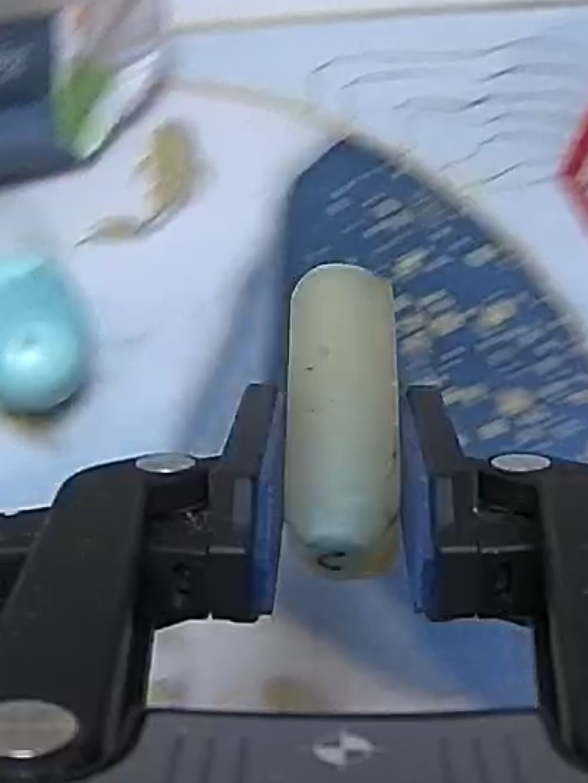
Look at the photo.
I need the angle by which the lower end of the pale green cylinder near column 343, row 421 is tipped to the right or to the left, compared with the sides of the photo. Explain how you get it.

Ends: lower column 340, row 578; upper column 345, row 263
Result: 1 degree to the left

